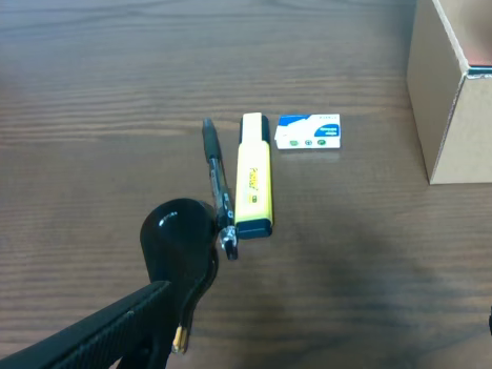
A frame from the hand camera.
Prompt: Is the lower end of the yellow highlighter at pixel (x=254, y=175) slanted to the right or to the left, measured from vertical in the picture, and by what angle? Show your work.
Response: Ends: lower (x=253, y=238); upper (x=256, y=112)
Result: left by 1°

